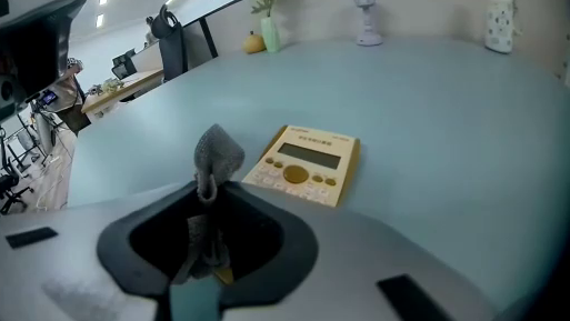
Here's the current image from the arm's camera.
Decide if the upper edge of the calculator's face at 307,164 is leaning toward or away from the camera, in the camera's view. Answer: Away.
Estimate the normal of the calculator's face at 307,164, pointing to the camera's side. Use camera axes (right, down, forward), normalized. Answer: [-0.11, -0.64, -0.76]
